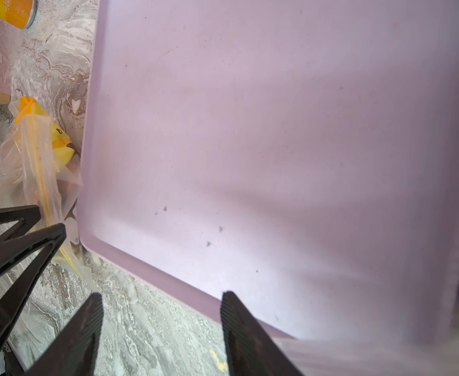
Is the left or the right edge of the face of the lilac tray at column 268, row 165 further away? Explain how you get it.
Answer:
Normal (right, down, forward): (-0.32, -0.02, -0.95)
Result: left
